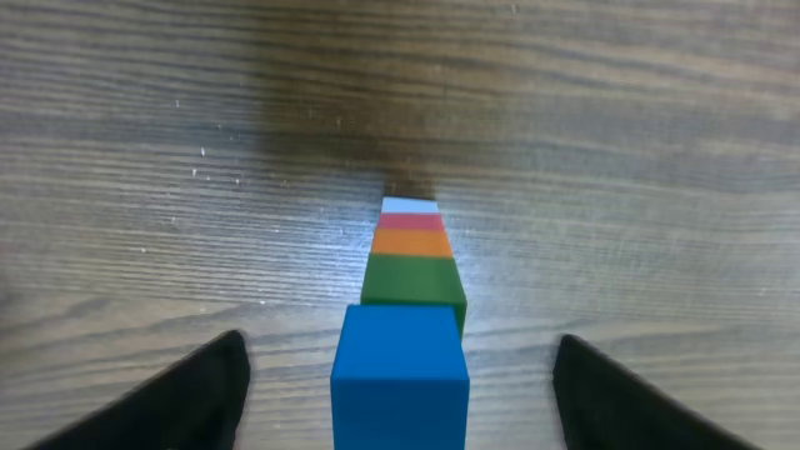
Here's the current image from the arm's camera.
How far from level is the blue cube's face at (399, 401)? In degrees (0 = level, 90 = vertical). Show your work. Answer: Normal (right, down, forward): x=0.00, y=0.24, z=-0.97
Up: x=0.00, y=0.30, z=-0.95
Result: 4 degrees
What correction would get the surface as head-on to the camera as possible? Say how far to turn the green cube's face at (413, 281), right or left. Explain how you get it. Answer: Normal (right, down, forward): x=0.01, y=-0.93, z=-0.37
Result: turn it 2 degrees left
